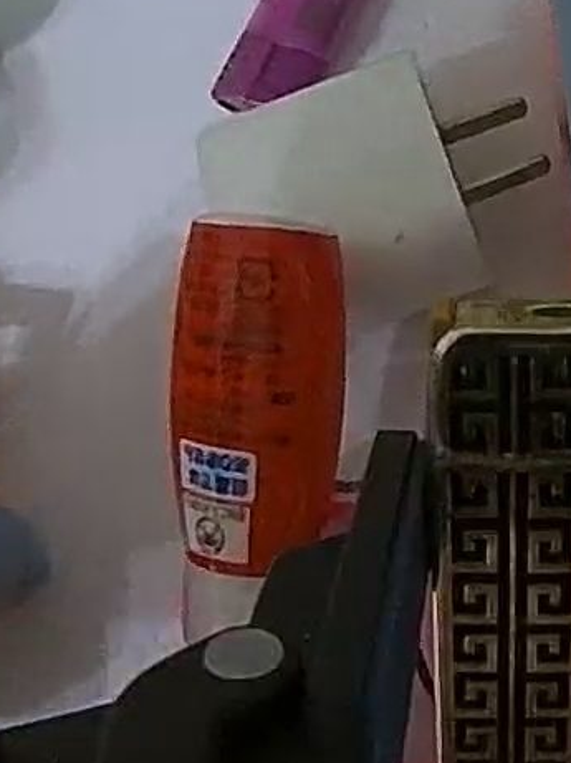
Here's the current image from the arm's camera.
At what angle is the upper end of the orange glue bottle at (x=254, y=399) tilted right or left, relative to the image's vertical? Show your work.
Ends: upper (x=257, y=219); lower (x=255, y=578)
Result: 0°

